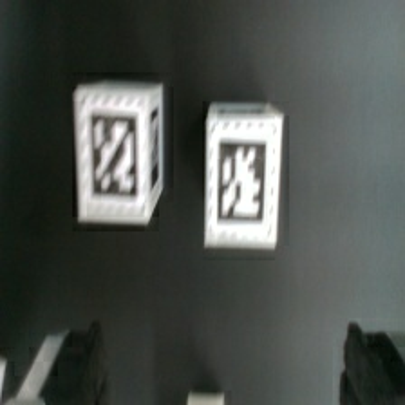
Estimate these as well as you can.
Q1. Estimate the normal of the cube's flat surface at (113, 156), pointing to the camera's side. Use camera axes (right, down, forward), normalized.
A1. (-0.04, 0.23, -0.97)

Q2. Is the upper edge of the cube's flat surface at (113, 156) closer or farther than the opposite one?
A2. closer

